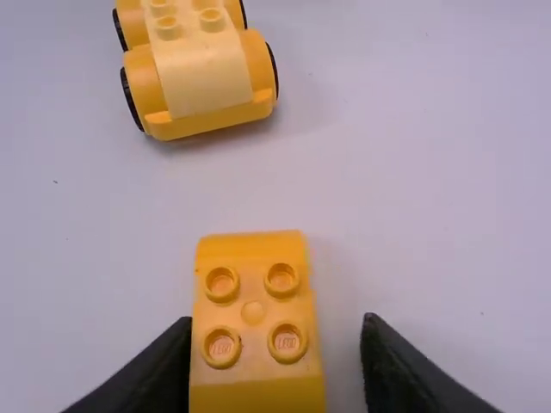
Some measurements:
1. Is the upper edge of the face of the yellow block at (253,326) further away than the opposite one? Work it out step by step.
Normal (right, down, forward): [0.00, -0.48, -0.88]
Result: Yes
